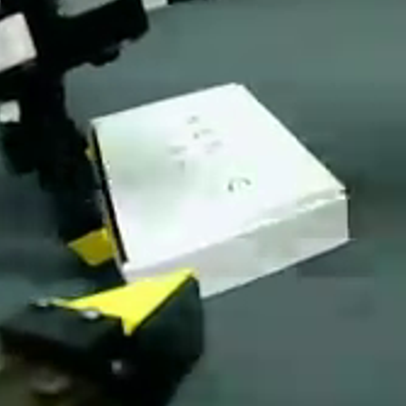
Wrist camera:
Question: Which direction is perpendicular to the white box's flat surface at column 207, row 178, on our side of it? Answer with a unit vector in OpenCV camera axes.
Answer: x=-0.20, y=-0.76, z=-0.62

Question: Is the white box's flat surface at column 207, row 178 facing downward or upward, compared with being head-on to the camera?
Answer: Upward.

